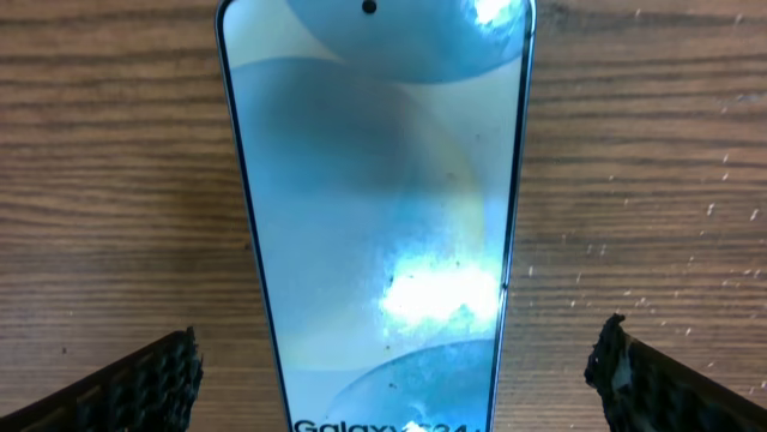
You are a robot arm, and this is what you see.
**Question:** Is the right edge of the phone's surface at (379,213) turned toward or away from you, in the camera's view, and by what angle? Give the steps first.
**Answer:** Normal (right, down, forward): [-0.06, 0.40, -0.92]
Result: 4 deg toward me.

